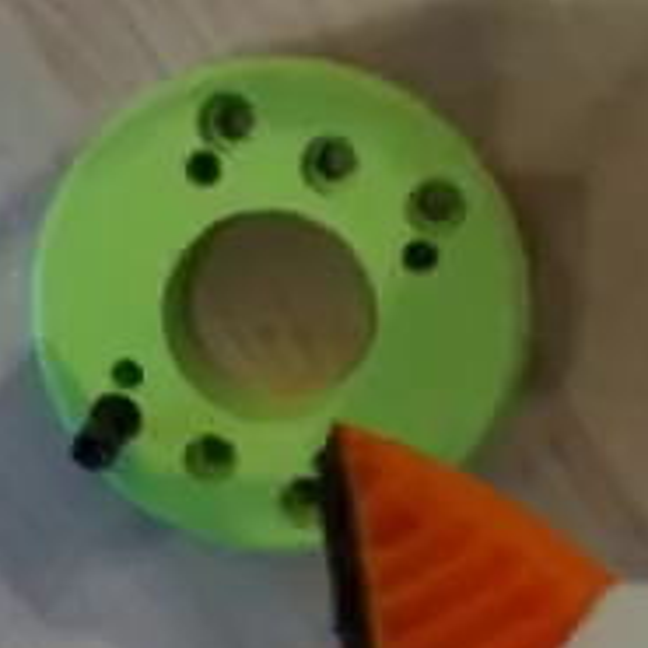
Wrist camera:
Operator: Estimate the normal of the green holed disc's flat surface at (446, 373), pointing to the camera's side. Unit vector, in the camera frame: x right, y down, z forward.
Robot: x=-0.08, y=0.18, z=-0.98
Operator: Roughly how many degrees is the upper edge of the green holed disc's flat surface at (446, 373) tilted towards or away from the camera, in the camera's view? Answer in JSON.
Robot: {"direction": "towards", "degrees": 12}
